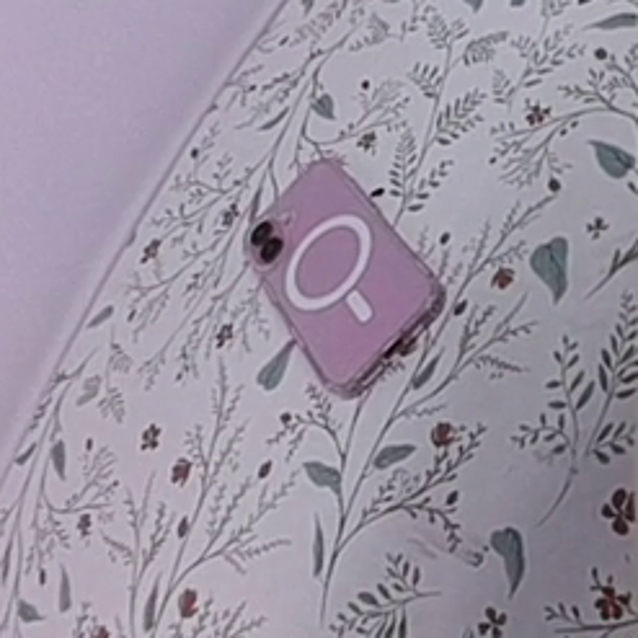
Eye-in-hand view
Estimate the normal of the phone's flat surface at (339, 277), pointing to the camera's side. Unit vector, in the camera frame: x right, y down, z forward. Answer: (-0.61, -0.45, -0.65)
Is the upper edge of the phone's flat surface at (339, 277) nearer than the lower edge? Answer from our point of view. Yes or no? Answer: no
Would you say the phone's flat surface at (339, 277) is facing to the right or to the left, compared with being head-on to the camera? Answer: to the left
